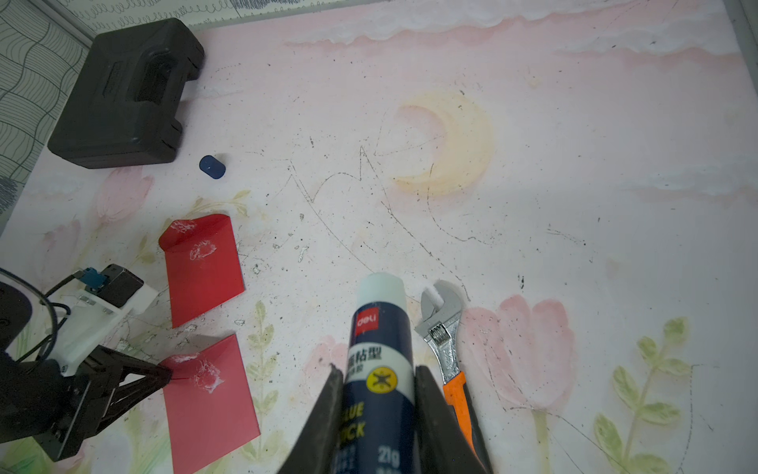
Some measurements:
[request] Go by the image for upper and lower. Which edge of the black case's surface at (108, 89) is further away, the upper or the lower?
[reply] upper
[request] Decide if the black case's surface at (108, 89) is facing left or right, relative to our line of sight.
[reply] left
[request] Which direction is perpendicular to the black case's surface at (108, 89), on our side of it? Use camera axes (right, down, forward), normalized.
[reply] x=-0.18, y=-0.28, z=-0.94
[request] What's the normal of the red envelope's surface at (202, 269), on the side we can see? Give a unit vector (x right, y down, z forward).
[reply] x=-0.18, y=-0.28, z=-0.94
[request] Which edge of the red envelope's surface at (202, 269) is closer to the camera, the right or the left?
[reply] right
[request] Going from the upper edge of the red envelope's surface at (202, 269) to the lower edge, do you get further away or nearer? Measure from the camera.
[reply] nearer
